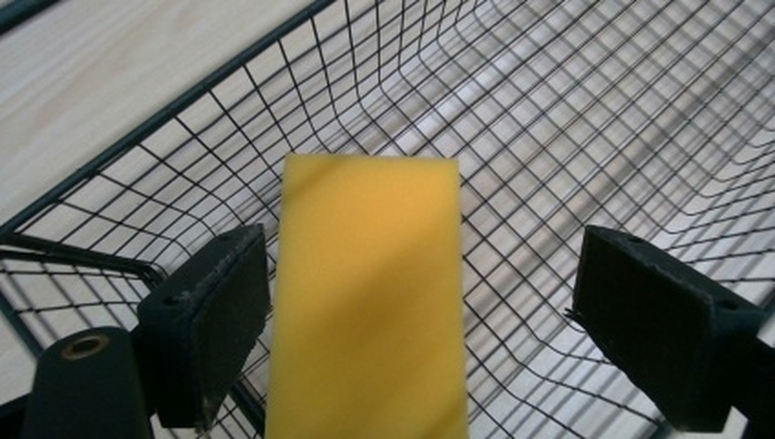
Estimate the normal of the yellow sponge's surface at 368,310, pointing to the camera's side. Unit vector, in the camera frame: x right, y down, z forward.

(0.04, -0.26, -0.97)

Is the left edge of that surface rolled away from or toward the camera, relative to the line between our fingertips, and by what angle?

toward by 2 degrees

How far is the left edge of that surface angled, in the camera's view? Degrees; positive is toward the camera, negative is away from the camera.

0

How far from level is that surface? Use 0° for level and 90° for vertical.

3 degrees

